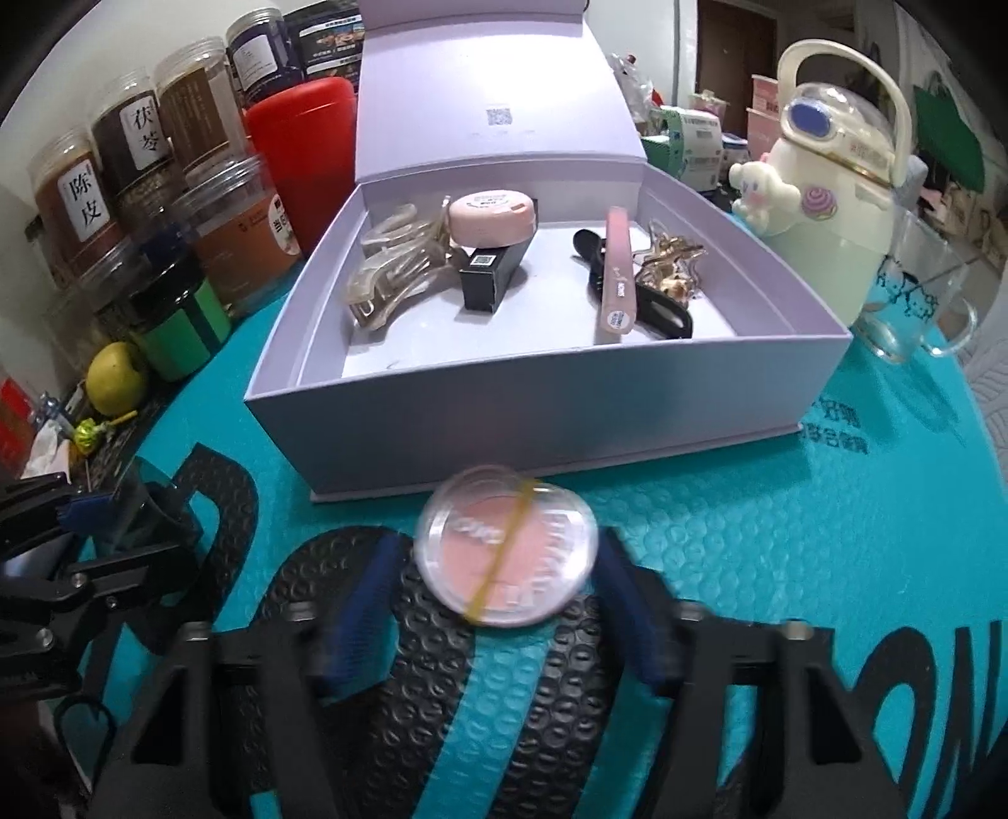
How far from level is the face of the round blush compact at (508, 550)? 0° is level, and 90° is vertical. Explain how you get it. Normal (right, down, forward): [-0.11, -0.55, -0.82]
Up: [-0.06, -0.64, -0.77]
Result: 6°
